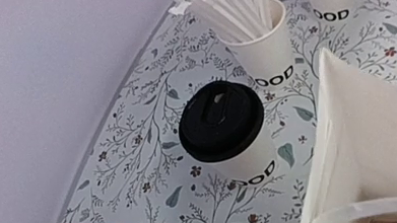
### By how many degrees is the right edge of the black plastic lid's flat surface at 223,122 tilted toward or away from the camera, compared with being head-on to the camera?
Toward by 27 deg

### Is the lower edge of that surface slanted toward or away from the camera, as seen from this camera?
Toward

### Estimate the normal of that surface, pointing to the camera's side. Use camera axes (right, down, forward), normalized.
[-0.45, -0.51, -0.73]

